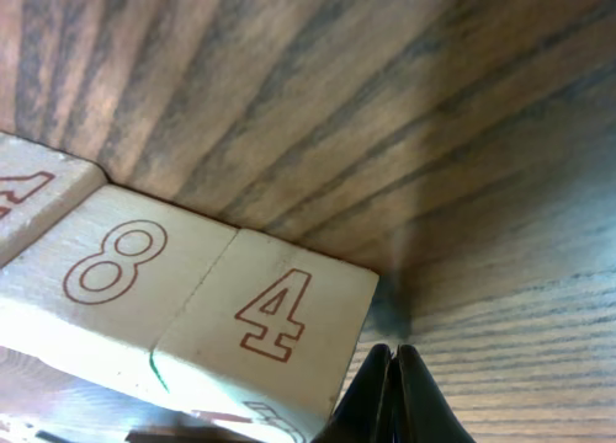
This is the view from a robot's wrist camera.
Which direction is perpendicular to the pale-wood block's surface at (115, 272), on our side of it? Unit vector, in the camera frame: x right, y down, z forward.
[-0.01, -0.55, -0.83]
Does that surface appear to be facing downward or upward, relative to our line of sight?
up
